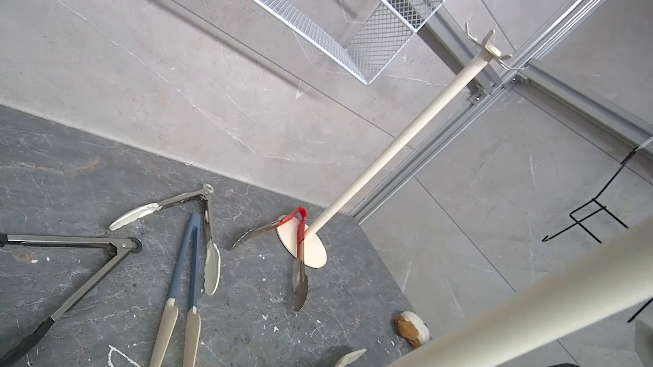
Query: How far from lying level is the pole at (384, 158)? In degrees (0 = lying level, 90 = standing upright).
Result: 86°
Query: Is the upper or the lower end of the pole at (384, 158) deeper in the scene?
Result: lower
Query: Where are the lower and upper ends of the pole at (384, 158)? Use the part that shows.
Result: (305, 236) and (496, 45)
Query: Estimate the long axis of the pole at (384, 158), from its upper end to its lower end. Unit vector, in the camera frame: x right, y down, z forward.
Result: [-0.64, 0.68, 0.36]
